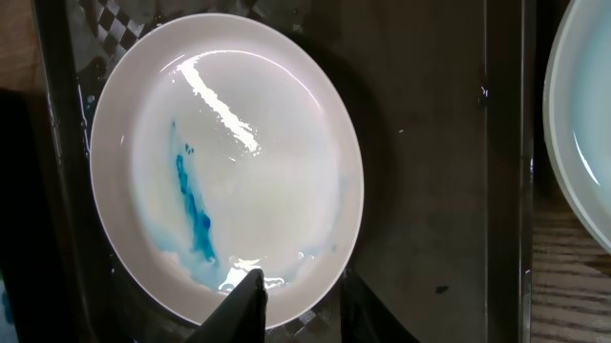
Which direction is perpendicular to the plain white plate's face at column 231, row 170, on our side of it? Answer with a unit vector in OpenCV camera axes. [-0.32, 0.14, -0.94]
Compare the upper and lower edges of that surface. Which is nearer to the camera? The upper edge
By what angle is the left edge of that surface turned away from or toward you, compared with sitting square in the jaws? 19 deg away from me
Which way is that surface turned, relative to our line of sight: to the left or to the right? To the left
